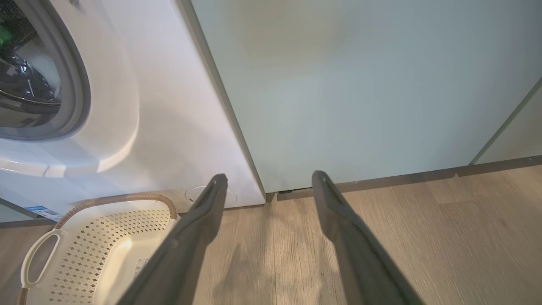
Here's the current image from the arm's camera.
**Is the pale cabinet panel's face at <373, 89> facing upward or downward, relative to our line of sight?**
Downward.

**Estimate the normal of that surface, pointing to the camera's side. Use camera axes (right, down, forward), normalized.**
(0.06, 0.77, -0.63)

